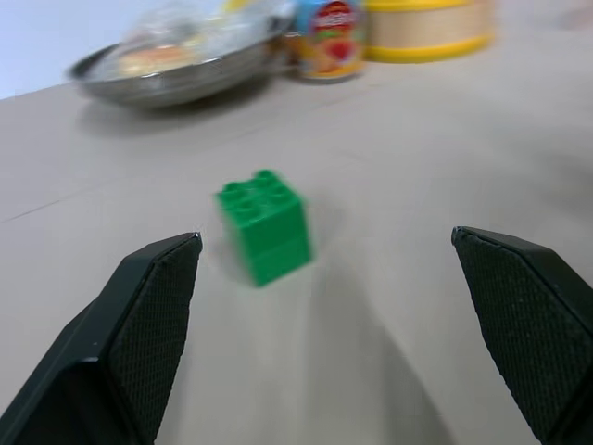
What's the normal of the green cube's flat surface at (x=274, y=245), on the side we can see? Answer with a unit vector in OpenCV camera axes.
(0.43, 0.47, -0.77)
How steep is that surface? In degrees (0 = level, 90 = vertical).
88°
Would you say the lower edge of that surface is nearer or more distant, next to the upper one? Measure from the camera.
more distant
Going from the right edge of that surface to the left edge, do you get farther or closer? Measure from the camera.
closer
